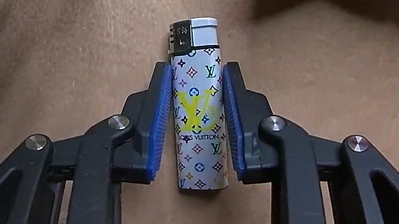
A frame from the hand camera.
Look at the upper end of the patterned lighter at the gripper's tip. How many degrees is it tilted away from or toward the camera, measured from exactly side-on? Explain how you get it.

Ends: upper (193, 17); lower (202, 191)
Axis, lower to upper (right, down, forward): (-0.05, -0.97, -0.25)
Result: toward the camera by 14 degrees

